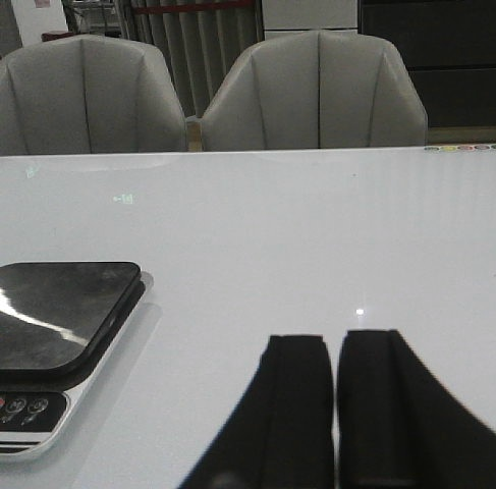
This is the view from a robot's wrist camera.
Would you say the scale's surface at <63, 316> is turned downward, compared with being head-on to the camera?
No.
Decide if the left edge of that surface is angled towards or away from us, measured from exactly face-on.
Away from us.
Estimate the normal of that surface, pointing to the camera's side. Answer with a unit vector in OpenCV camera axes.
[-0.10, -0.88, -0.47]
